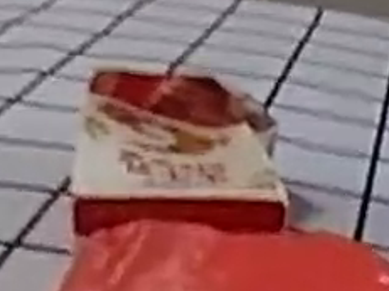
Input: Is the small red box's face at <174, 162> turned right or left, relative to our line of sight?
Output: Right.
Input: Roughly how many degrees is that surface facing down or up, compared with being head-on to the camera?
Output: Up by 70°.
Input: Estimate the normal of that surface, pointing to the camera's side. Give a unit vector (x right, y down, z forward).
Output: x=0.12, y=-0.94, z=-0.32
